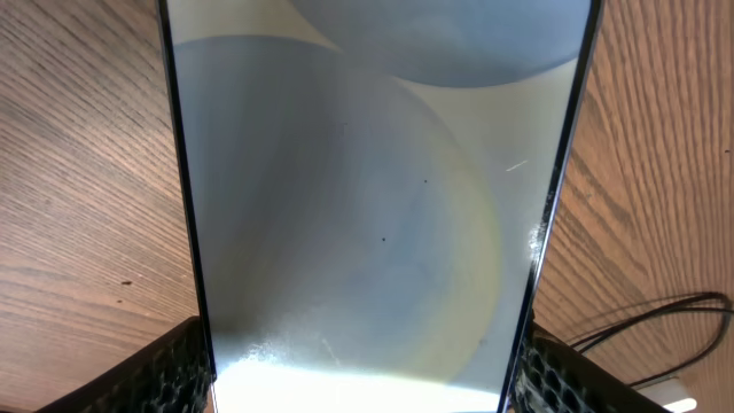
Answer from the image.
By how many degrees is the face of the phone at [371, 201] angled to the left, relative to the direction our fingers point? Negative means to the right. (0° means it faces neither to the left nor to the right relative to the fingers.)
2
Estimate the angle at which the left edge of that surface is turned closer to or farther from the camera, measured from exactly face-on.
2° farther from the camera
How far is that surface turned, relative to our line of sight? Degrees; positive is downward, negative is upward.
20
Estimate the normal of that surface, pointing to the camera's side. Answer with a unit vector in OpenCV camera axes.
[-0.04, 0.36, -0.93]
